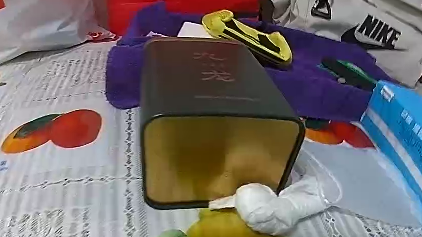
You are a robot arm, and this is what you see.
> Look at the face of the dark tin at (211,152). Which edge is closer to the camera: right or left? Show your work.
Normal (right, down, forward): [0.16, 0.53, -0.83]
Result: The left edge
